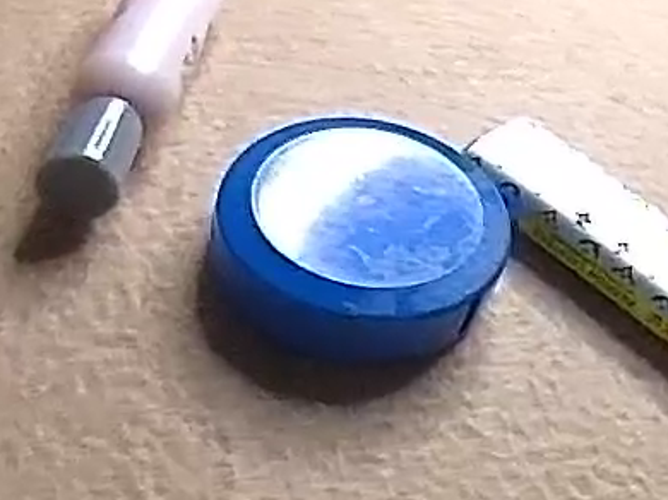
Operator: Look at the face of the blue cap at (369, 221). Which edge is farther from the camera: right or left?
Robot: the right edge
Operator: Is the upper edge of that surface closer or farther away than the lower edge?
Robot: farther away
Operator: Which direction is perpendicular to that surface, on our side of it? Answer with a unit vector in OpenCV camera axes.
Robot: x=0.17, y=-0.67, z=-0.72
